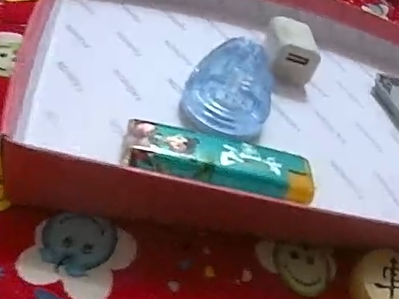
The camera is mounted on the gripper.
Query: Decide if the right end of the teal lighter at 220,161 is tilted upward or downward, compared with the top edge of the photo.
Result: Down
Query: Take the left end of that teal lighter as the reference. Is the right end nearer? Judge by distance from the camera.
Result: No
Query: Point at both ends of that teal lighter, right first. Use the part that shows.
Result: 316,184 and 123,141
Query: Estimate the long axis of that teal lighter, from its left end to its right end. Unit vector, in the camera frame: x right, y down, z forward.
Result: x=0.96, y=0.20, z=0.21
